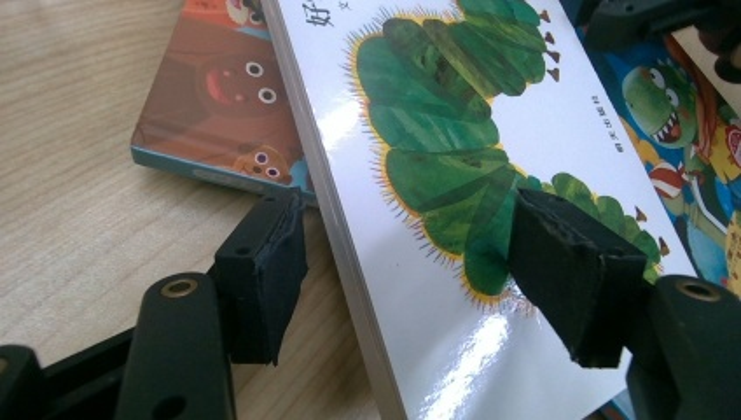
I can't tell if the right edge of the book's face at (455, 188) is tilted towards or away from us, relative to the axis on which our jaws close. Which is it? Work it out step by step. Normal (right, down, forward): x=0.37, y=-0.32, z=-0.87
Line between the fingertips: x=1.00, y=0.00, z=0.00
Result: away
